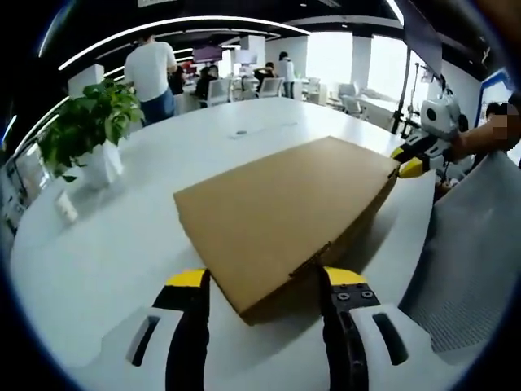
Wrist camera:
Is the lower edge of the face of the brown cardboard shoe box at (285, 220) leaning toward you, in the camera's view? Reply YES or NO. YES
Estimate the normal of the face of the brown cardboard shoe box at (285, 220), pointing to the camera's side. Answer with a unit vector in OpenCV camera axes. x=-0.06, y=-0.79, z=-0.61
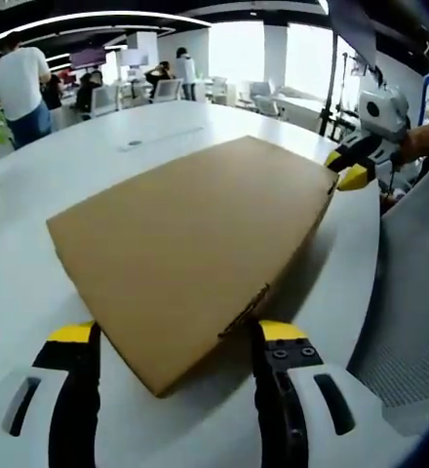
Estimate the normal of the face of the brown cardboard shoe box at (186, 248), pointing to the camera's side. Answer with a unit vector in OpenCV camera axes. x=0.13, y=-0.69, z=-0.71
